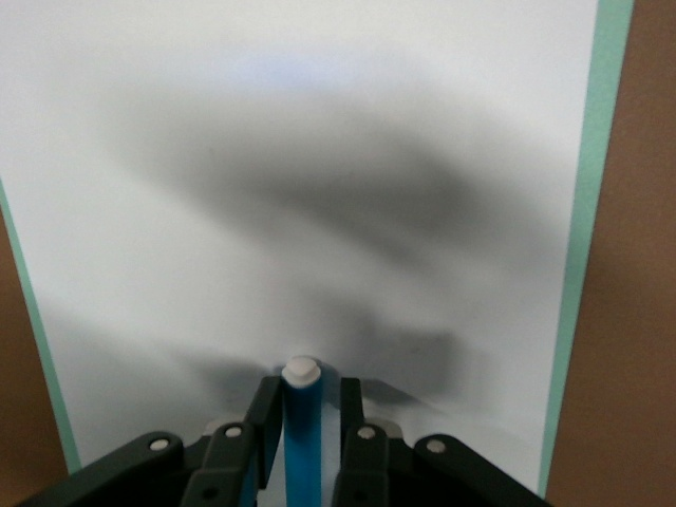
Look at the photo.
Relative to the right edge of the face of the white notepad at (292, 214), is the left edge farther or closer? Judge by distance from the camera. Farther.
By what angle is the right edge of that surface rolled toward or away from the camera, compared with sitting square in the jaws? Toward by 7 degrees.
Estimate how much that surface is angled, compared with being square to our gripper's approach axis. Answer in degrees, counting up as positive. -10
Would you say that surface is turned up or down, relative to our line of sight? Down.
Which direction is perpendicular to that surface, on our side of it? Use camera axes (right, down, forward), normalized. x=-0.11, y=0.28, z=-0.95
